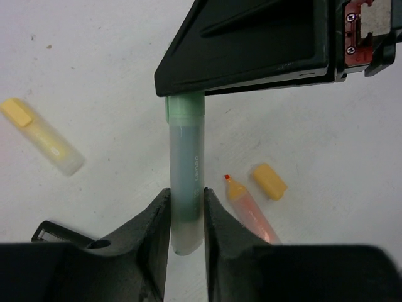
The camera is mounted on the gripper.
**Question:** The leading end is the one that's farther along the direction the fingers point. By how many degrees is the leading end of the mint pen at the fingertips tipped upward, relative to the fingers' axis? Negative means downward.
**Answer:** 48

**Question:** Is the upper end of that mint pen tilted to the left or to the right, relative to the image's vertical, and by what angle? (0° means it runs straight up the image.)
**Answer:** 0 degrees.

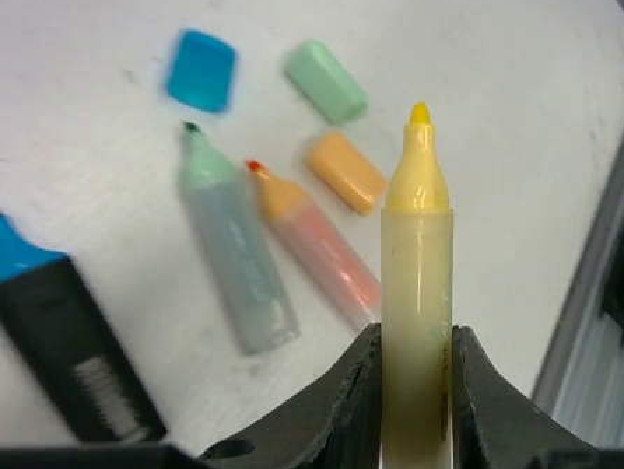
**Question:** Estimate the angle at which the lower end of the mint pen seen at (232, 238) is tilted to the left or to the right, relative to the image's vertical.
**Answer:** Right by 21 degrees.

